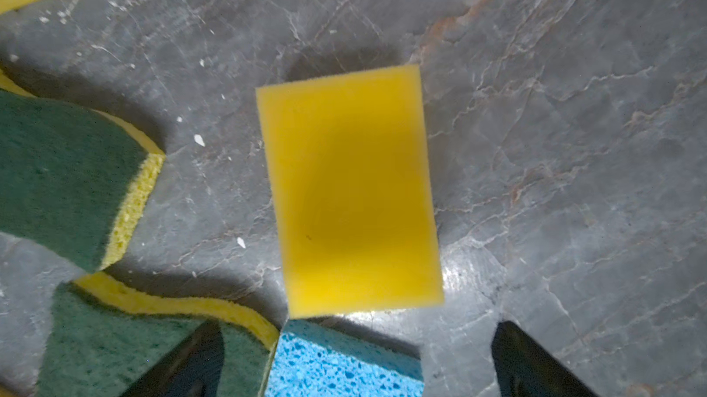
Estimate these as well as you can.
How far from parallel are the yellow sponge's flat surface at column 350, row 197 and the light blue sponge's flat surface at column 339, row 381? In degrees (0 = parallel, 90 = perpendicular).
1 degree
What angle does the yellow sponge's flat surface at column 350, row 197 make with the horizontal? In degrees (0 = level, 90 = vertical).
2 degrees
